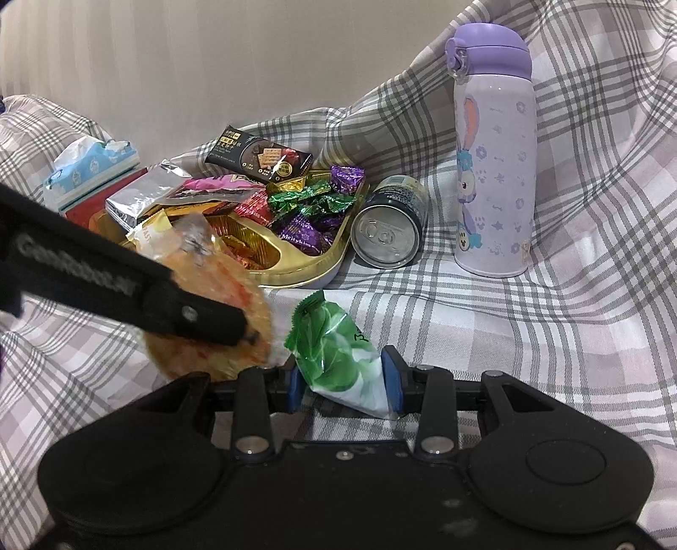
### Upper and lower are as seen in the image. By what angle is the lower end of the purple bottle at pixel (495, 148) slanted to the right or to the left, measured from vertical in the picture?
right by 2 degrees

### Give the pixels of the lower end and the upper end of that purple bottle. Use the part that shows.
(490, 276) and (483, 23)

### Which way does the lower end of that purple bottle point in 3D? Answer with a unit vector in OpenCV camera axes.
x=0.12, y=0.90, z=0.43

